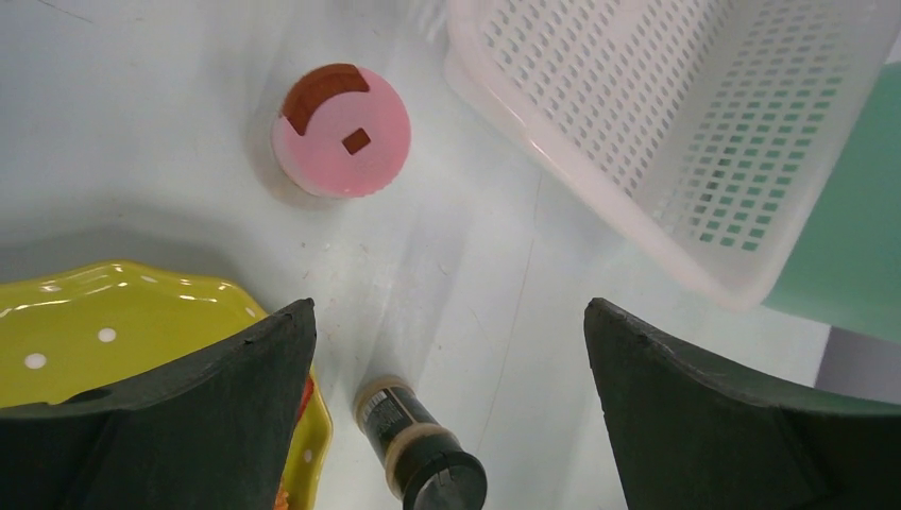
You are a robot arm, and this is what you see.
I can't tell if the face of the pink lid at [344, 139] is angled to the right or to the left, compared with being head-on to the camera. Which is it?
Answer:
to the right
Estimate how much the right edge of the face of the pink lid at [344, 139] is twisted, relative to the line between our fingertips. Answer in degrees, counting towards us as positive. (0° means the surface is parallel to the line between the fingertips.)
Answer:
-25
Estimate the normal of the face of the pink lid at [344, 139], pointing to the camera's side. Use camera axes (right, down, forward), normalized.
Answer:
x=0.41, y=0.10, z=-0.91
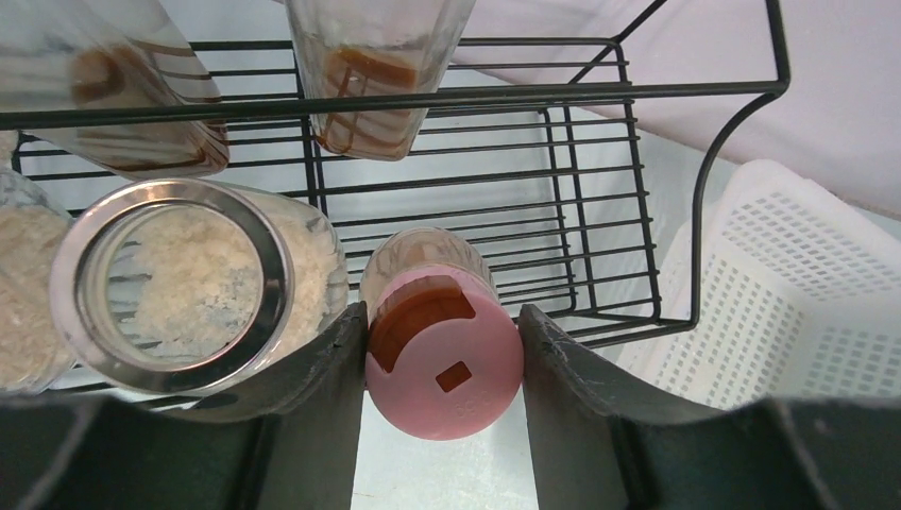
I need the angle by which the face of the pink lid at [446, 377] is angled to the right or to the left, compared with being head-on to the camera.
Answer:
to the right by 10 degrees
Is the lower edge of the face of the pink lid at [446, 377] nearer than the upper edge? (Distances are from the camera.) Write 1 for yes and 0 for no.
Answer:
0
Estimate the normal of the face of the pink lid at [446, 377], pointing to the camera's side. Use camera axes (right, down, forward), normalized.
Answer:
x=0.16, y=0.18, z=-0.97
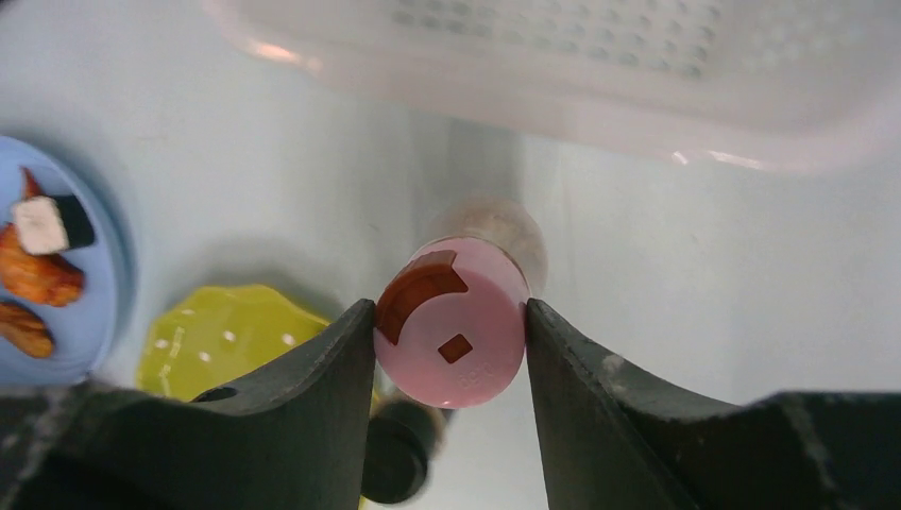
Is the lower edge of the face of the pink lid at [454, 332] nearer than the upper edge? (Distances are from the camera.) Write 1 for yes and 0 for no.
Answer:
0
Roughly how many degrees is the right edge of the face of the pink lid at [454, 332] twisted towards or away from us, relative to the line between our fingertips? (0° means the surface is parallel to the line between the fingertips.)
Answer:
towards us by 6 degrees
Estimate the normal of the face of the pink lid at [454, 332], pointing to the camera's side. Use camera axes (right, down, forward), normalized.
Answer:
x=-0.11, y=0.23, z=-0.97
